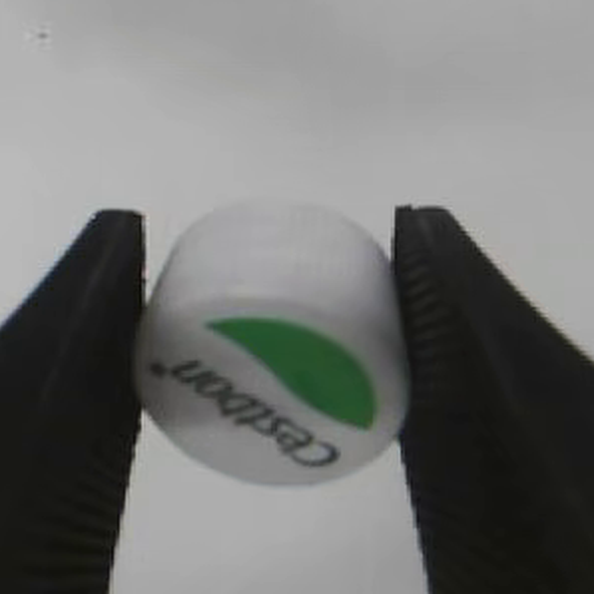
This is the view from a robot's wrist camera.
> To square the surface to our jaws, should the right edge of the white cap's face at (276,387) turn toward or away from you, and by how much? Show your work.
Normal (right, down, forward): (-0.09, 0.63, -0.77)
Line between the fingertips: (1.00, -0.01, 0.04)
Result: turn it away from me by 8°
